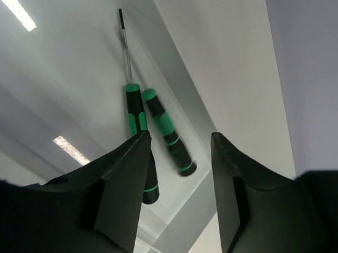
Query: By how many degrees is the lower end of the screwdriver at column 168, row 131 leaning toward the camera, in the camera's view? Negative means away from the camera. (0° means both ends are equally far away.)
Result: -32
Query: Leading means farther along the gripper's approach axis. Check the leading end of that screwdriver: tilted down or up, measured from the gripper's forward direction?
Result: up
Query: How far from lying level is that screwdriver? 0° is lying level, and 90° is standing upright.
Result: 8°
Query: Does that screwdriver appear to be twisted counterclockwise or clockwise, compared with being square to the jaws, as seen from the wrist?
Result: counterclockwise
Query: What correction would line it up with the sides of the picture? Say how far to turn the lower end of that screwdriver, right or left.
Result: turn it left by 26°
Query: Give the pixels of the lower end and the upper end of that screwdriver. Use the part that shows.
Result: column 189, row 175 and column 147, row 89
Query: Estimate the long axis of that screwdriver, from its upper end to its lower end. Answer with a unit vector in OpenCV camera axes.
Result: [0.38, 0.78, 0.49]
